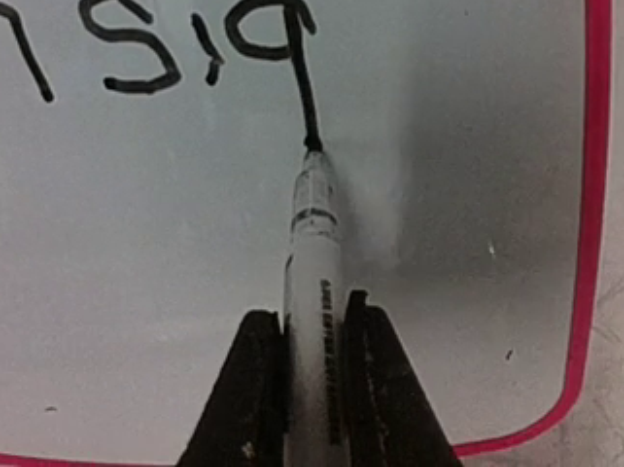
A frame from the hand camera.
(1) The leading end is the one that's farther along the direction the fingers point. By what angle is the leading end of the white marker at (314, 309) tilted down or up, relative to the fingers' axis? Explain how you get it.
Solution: Ends: upper (314, 152); lower (313, 466)
Axis, lower to upper (right, down, forward): (0.00, -0.53, 0.85)
Fingers: (0.00, -0.72, 0.69)
Result: Down by 14°.
